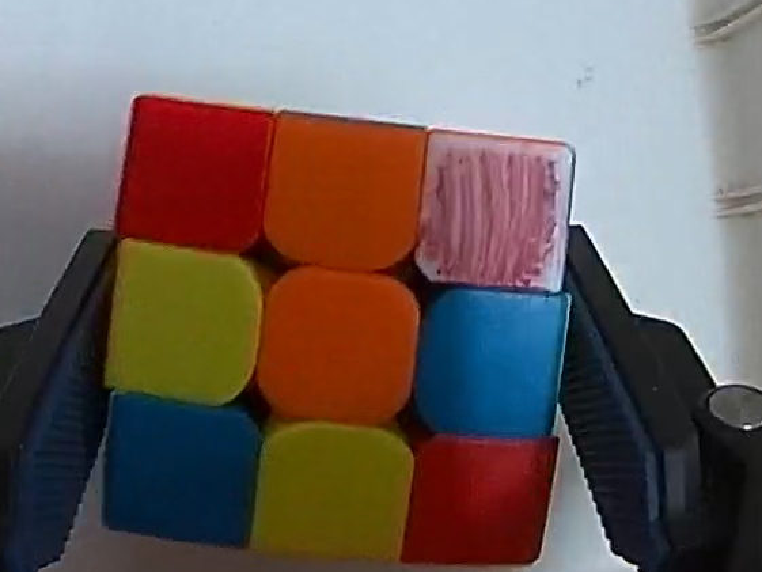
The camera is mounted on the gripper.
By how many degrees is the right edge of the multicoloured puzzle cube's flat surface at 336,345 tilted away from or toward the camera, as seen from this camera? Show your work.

Normal (right, down, forward): [0.08, 0.06, -1.00]
Result: 2° away from the camera

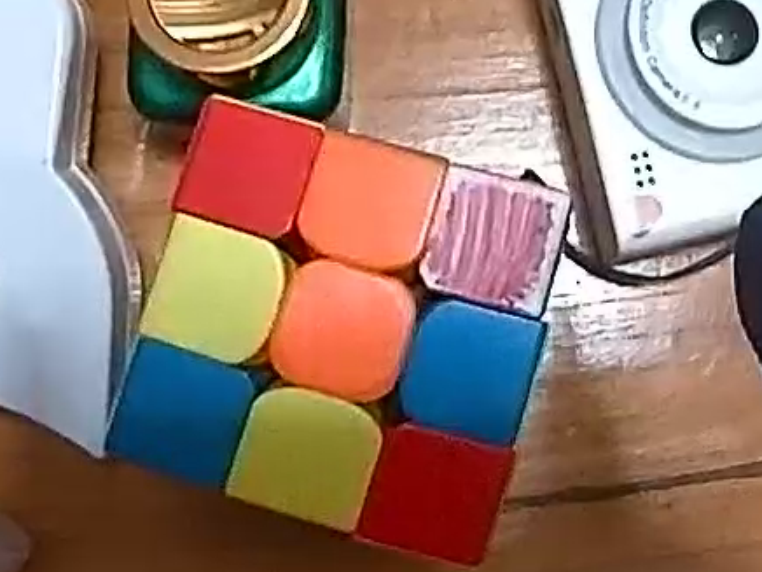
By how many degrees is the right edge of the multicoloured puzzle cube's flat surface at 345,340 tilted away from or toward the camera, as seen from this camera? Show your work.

Normal (right, down, forward): [-0.04, -0.08, -1.00]
Result: 4° toward the camera

